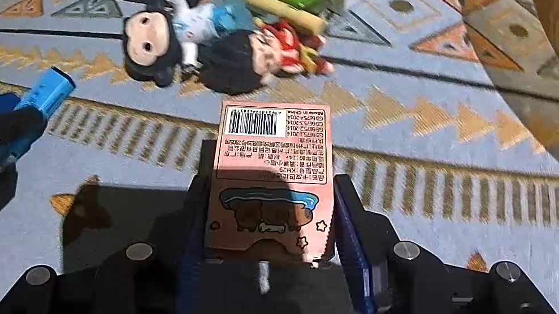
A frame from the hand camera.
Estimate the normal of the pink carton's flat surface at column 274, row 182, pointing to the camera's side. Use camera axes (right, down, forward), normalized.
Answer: x=0.00, y=-0.44, z=-0.90
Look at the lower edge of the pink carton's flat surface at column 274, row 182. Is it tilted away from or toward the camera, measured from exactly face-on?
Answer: toward the camera
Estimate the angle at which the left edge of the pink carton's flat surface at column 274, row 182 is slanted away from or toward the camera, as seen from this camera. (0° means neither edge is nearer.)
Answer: 0°
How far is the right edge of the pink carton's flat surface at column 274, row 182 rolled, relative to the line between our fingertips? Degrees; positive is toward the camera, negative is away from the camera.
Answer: 2
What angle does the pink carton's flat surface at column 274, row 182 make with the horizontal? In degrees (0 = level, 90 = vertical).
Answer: 3°
